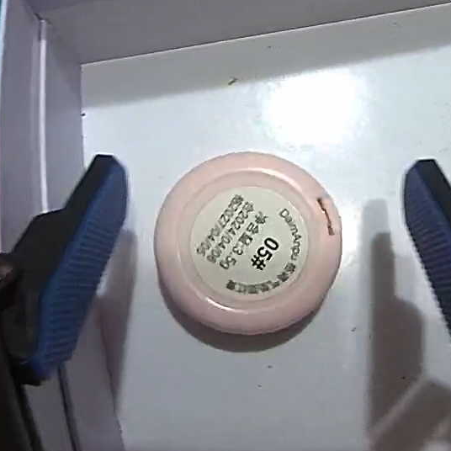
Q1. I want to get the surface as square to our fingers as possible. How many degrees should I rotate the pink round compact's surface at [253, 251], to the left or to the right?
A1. Turn it 1° right.

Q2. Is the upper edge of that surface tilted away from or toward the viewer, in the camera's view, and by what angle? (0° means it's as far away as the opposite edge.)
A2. 1° away.

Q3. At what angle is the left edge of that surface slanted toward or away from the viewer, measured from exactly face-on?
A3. 0°.

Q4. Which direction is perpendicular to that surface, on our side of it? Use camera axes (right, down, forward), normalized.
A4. [-0.05, -0.07, -1.00]

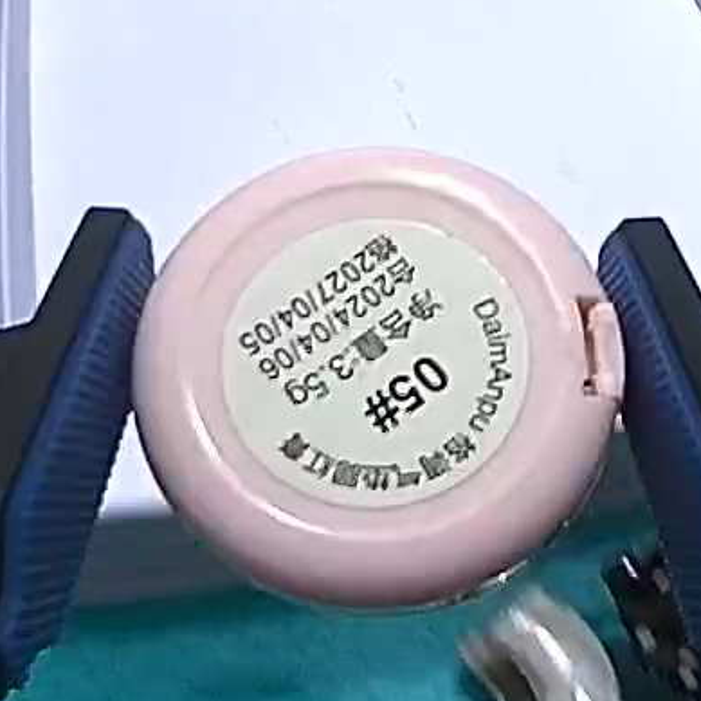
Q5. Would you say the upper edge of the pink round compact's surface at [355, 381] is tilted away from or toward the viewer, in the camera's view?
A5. Away.

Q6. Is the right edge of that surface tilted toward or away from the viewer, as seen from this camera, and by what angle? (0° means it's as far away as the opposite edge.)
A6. 2° toward.

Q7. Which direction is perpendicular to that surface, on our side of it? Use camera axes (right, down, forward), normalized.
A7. [-0.05, -0.29, -0.96]

